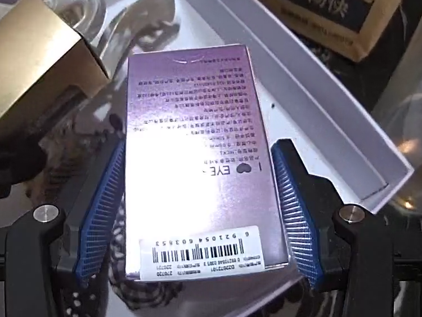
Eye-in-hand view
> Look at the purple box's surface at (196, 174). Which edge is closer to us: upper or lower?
lower
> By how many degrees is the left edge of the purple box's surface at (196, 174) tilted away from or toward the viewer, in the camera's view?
2 degrees away
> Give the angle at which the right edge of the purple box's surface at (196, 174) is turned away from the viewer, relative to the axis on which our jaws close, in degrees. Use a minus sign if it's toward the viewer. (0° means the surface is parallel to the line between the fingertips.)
-2
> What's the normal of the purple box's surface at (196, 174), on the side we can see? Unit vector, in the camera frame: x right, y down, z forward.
x=0.00, y=-0.38, z=-0.93
